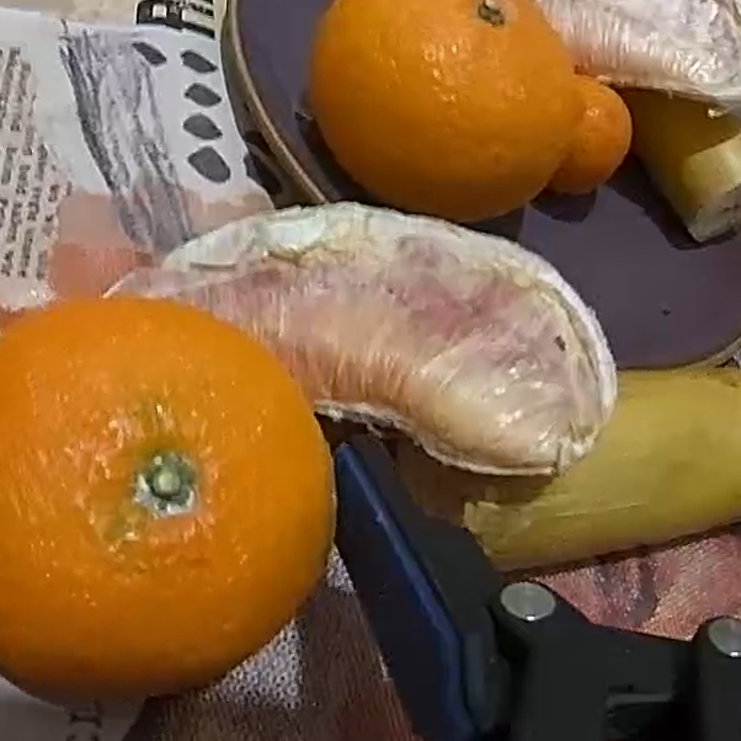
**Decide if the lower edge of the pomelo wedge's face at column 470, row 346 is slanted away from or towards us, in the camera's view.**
towards us

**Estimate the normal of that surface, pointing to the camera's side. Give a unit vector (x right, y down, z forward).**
(-0.13, -0.41, -0.90)

